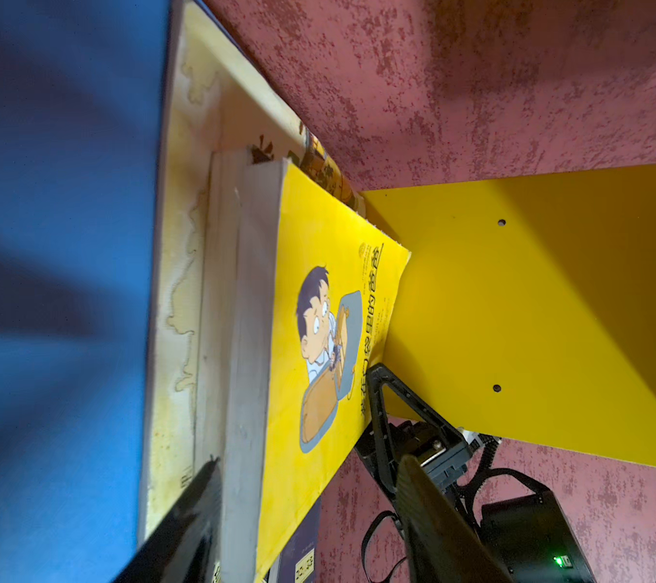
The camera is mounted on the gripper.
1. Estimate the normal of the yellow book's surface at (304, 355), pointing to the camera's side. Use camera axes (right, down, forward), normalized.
(0.93, 0.09, -0.37)
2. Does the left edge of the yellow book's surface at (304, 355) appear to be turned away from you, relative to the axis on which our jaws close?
no
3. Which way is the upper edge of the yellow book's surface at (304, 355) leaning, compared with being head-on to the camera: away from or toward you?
toward me
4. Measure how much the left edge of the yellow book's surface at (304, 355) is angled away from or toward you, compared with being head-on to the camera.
toward me by 65 degrees
